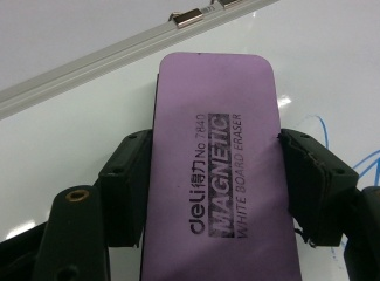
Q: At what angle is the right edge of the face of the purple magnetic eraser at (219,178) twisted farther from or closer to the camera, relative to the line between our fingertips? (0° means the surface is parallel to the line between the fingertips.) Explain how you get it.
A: Normal (right, down, forward): (0.01, -0.39, -0.92)
Line between the fingertips: (1.00, 0.00, -0.01)
Result: Farther from the camera by 1 degree.
